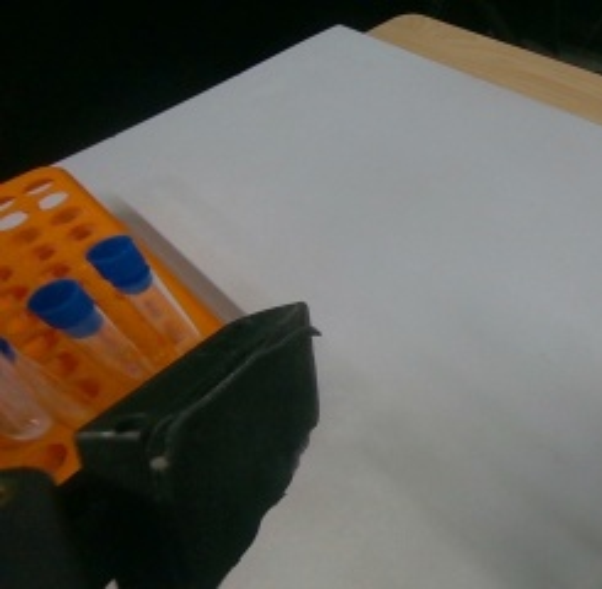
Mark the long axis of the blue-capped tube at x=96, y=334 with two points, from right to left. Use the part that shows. x=145, y=377 and x=42, y=286
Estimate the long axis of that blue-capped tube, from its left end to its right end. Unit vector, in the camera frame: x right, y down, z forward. x=0.24, y=0.57, z=0.79
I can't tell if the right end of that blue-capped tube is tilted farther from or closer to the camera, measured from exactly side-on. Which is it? farther
